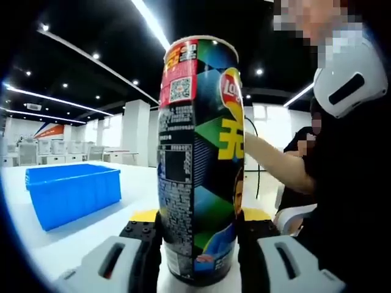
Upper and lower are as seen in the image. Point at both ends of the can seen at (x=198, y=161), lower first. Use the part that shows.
(x=194, y=285) and (x=204, y=36)
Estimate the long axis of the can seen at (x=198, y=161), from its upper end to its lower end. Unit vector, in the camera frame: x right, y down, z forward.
(-0.04, 1.00, -0.03)
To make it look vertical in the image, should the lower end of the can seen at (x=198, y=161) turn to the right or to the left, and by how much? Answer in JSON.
{"turn": "right", "degrees": 2}
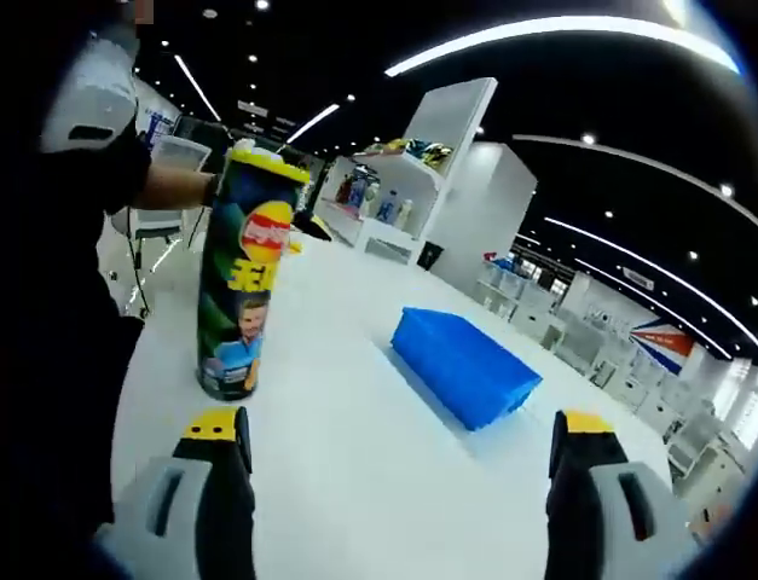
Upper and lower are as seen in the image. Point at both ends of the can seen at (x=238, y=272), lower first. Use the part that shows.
(x=229, y=400) and (x=274, y=148)
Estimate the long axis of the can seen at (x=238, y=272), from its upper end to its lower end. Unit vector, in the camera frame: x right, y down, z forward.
(-0.36, 0.89, 0.29)
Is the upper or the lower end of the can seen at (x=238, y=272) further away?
the lower end
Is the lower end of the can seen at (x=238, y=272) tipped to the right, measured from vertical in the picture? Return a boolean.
false
